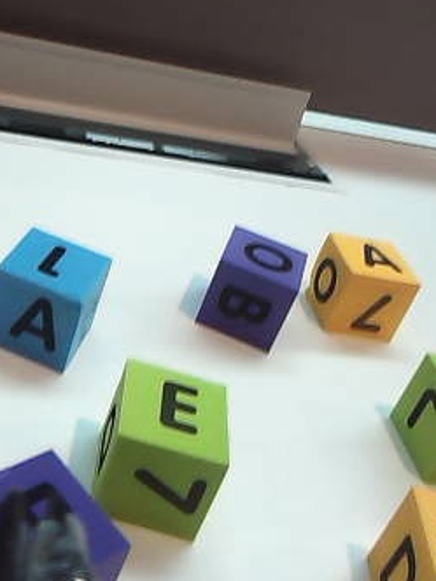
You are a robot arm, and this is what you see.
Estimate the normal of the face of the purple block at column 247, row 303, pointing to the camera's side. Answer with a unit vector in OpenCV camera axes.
x=-0.20, y=0.47, z=-0.86
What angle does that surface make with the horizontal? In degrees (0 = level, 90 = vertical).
89°
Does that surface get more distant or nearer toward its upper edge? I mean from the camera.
nearer
